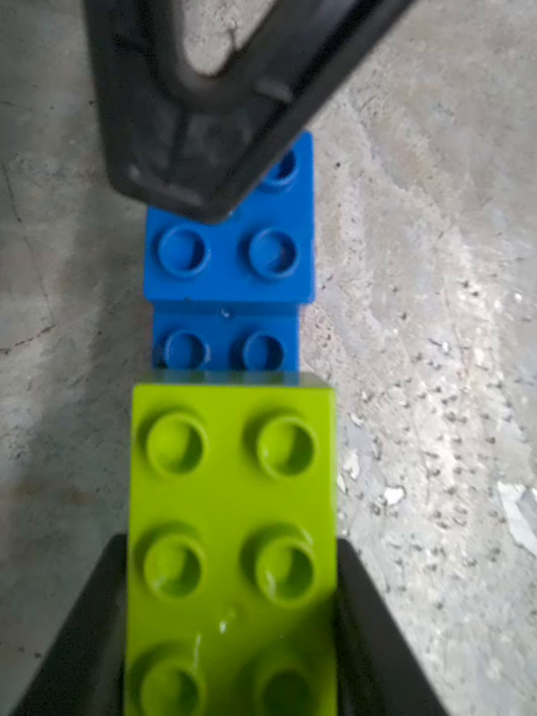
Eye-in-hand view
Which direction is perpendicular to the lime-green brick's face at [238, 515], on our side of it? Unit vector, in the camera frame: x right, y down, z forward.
x=0.09, y=0.04, z=-0.99
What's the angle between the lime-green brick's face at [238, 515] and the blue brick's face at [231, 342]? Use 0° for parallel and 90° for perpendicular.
7 deg
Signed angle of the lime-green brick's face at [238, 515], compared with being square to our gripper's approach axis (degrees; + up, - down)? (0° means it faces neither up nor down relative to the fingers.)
35
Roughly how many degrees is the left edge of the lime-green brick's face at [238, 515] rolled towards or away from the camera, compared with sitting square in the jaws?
1 deg towards
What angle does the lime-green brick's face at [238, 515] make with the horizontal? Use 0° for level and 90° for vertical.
4 deg
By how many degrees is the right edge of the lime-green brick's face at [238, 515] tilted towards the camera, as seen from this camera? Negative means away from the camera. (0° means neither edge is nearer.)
-2
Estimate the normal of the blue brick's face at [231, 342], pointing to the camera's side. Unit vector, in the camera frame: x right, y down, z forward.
x=0.14, y=-0.07, z=-0.99
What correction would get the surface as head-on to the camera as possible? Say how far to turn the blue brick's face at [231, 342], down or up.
turn it 5 deg down
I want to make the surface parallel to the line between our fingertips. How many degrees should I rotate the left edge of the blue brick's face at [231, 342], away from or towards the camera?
turn it 3 deg away from the camera
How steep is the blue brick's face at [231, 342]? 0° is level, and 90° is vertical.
4 deg
